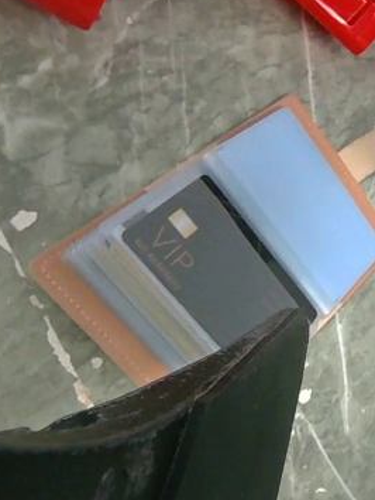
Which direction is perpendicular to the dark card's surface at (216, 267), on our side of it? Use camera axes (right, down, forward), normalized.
x=0.49, y=-0.30, z=-0.81
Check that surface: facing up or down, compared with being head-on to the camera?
up
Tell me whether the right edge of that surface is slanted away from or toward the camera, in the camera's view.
away from the camera
